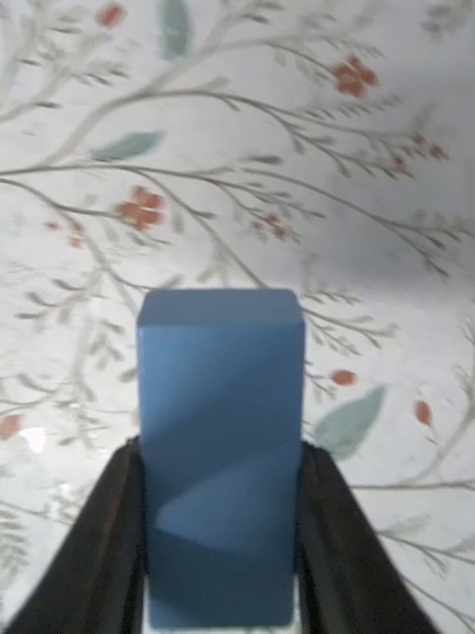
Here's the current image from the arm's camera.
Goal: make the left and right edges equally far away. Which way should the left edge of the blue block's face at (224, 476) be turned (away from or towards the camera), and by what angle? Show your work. Normal (right, down, forward): x=0.05, y=0.34, z=-0.94
Result: Turn it 2 degrees away from the camera
